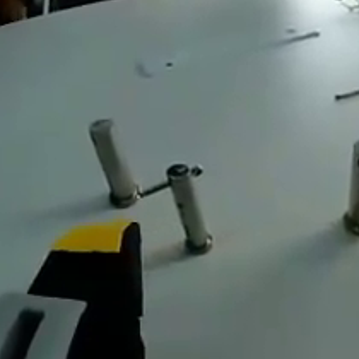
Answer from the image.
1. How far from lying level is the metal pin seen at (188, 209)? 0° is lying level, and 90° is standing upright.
89°.
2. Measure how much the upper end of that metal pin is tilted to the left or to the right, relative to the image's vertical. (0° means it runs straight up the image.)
To the left by 16°.
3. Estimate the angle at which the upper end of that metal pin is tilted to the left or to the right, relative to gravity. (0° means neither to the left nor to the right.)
0°.
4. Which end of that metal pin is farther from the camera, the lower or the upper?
The lower end.
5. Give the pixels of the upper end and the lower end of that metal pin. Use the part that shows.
(176, 164) and (202, 253)
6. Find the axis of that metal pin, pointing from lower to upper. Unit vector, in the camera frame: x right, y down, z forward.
(-0.18, -0.76, -0.62)
